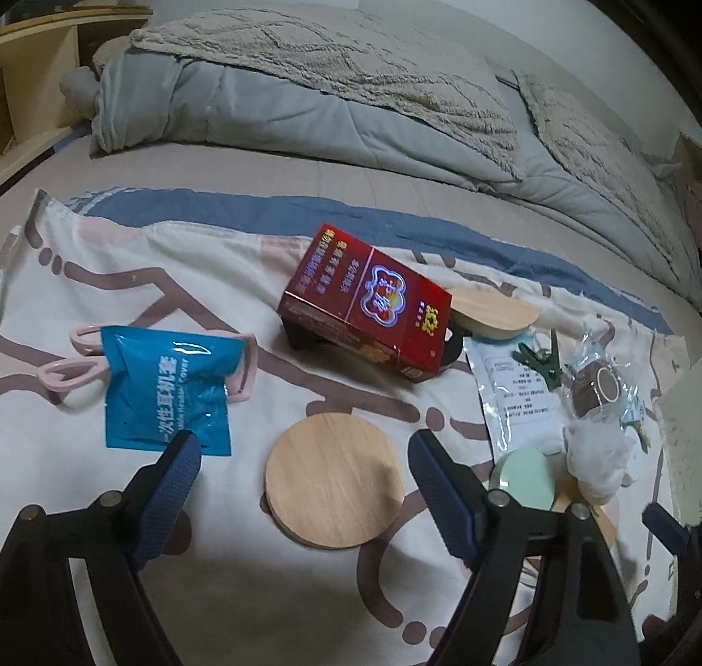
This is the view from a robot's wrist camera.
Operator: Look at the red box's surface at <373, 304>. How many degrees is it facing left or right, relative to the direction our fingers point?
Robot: Right by 15 deg.
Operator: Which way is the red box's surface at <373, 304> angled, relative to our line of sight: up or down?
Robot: Up.
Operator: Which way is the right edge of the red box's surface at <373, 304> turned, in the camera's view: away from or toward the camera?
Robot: Away.
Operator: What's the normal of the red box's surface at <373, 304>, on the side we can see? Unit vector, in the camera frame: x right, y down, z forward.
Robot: [0.37, -0.36, -0.85]
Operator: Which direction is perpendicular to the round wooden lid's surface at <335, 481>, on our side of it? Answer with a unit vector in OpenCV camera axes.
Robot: [0.23, -0.63, -0.74]
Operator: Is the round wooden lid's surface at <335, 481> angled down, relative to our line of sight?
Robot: Nope.
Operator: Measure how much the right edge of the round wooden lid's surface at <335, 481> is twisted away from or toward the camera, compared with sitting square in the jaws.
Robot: Away by 5 deg.
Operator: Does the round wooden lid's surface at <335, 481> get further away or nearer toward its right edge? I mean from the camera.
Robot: Further away.
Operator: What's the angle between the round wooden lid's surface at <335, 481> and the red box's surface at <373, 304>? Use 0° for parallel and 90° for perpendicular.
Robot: 19 deg.
